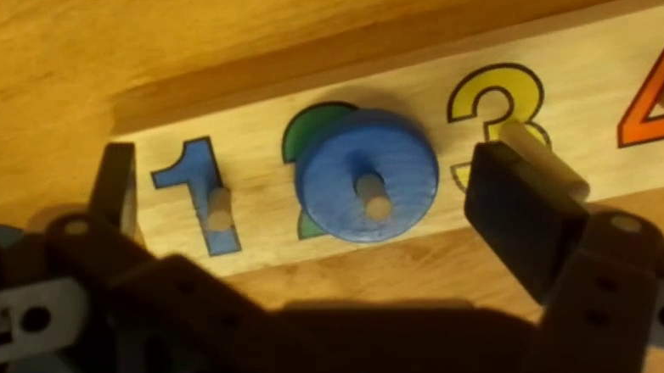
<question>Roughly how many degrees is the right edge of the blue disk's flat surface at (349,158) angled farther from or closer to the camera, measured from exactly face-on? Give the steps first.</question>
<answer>Normal (right, down, forward): (0.16, 0.50, -0.85)
Result: farther by 12°</answer>
